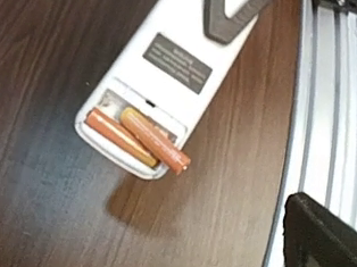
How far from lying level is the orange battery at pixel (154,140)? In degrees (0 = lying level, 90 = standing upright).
7°.

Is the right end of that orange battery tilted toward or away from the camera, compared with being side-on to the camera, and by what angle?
2° toward.

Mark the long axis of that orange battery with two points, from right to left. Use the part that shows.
(185,168) and (123,111)

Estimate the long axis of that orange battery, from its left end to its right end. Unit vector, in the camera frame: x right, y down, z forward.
(0.74, 0.68, 0.01)

